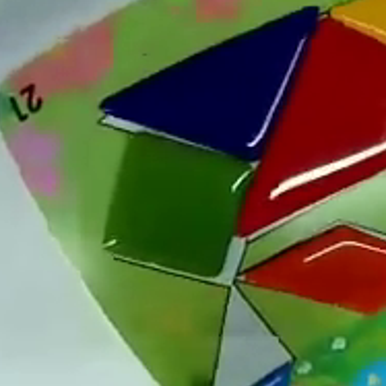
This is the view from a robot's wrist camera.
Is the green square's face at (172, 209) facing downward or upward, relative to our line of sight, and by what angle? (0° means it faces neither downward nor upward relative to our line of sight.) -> Downward by 14°.
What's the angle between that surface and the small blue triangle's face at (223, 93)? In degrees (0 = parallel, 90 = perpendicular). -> 1°.
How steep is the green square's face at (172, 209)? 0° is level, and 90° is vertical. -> 1°.
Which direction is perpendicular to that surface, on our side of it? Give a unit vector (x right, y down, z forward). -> x=0.03, y=0.21, z=-0.98
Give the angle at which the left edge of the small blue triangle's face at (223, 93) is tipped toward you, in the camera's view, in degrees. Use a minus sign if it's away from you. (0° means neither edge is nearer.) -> 6
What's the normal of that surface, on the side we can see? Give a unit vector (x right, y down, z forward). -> x=0.03, y=0.21, z=-0.98
